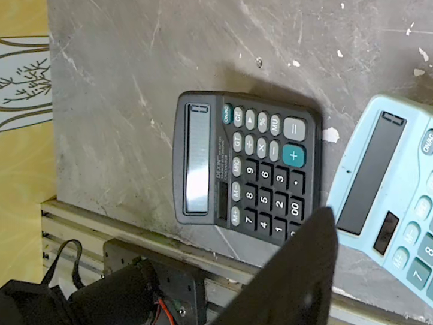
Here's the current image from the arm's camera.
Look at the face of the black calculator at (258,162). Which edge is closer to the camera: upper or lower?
upper
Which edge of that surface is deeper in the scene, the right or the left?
left
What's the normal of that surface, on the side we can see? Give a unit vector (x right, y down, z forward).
(-0.74, 0.29, -0.60)
